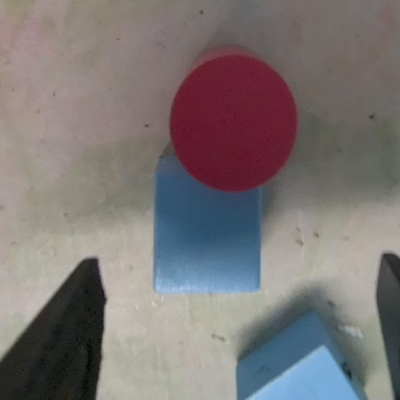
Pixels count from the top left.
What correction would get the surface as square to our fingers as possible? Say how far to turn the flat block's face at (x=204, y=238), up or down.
turn it down by 24 deg
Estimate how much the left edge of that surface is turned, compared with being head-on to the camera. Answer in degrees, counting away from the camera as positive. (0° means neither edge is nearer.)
1
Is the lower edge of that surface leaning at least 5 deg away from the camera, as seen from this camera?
yes
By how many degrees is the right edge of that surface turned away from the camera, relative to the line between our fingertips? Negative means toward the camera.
3
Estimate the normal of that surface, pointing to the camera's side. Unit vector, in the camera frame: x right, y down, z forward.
[-0.02, 0.38, -0.92]
